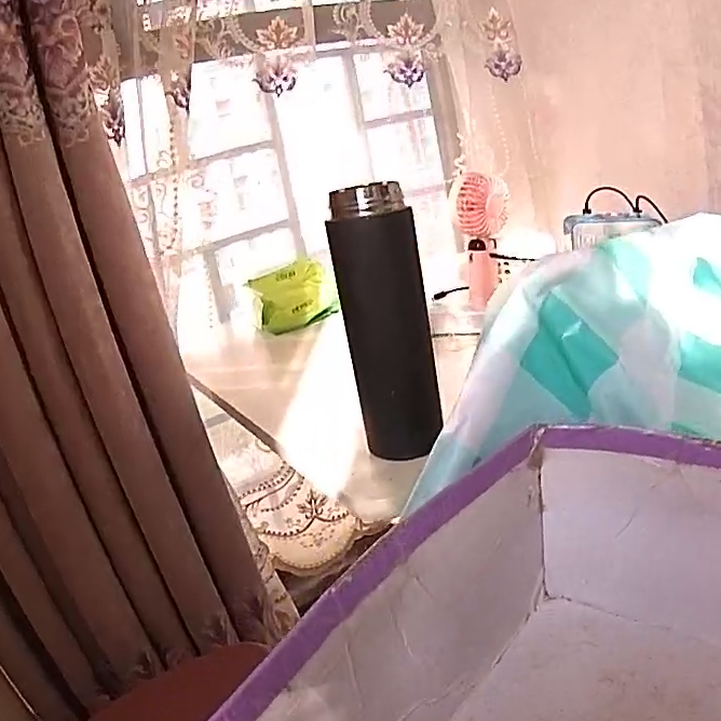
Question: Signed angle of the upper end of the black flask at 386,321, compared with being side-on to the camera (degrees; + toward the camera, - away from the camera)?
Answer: 16

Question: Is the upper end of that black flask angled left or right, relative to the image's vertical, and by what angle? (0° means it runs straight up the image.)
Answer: 10° left

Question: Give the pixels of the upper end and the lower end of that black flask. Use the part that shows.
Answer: 360,184 and 411,460

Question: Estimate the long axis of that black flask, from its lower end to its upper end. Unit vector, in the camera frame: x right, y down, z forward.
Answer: [-0.19, -0.93, -0.31]

